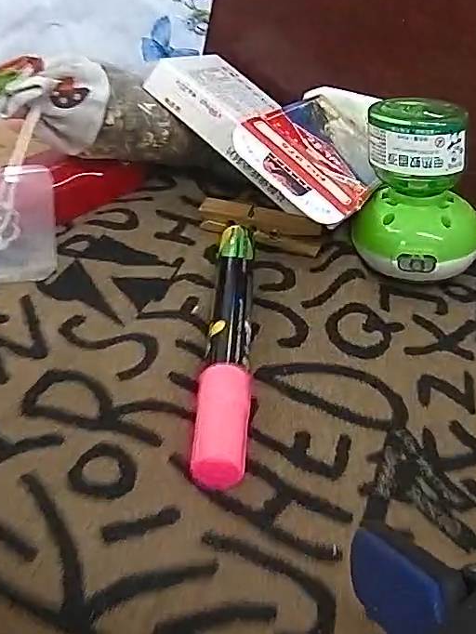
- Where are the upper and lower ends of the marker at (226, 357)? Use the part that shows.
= (237, 225) and (213, 489)
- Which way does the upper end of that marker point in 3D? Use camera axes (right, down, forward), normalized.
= x=0.05, y=-0.64, z=0.77
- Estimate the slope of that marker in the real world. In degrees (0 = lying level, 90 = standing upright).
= 4°
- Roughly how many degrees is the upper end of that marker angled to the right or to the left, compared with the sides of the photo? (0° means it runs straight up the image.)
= 5° right
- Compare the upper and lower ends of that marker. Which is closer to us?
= lower
